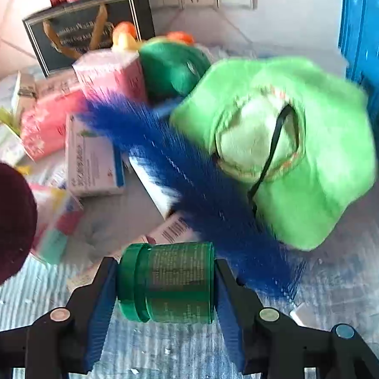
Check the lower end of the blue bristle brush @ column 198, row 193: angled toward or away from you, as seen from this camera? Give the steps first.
Ends: lower column 293, row 299; upper column 98, row 91
Axis, upper to lower (right, down, forward): [0.66, 0.70, -0.28]
Result: Toward.

